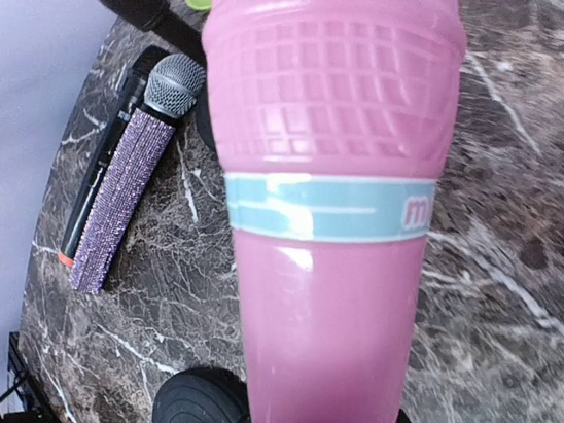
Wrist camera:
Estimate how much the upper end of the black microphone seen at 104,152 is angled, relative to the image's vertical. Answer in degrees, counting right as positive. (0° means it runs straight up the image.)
23
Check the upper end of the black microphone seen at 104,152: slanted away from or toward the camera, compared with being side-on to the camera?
toward the camera
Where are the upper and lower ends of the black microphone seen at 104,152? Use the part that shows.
158,46 and 64,264
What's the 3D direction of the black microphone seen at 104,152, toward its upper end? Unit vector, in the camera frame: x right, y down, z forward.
[0.51, -0.85, -0.16]
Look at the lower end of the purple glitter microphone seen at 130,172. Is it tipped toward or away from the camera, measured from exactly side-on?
away from the camera
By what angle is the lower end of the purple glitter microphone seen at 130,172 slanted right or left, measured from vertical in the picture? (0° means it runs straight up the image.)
24° left
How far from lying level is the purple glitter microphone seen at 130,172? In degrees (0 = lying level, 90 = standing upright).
4°
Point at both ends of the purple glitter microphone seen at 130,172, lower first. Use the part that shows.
85,292 and 190,58
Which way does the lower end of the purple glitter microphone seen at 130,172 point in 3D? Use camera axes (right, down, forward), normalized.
[-0.51, 0.84, 0.17]
